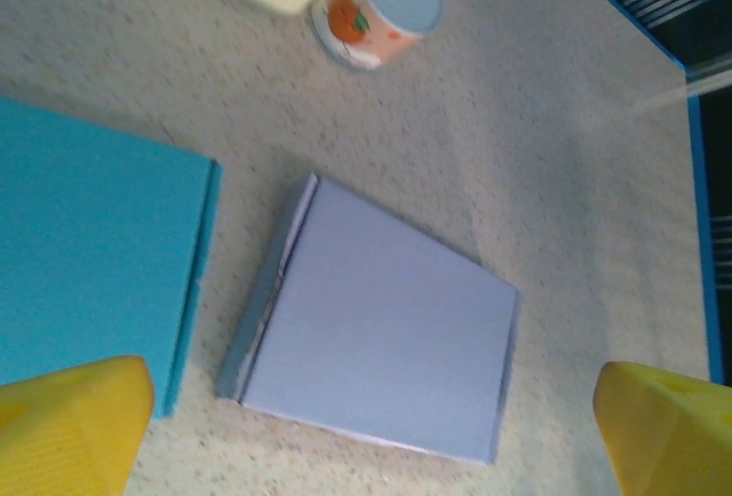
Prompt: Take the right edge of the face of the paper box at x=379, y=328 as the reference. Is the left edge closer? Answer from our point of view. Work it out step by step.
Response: Normal (right, down, forward): (0.56, -0.10, -0.82)
Result: yes

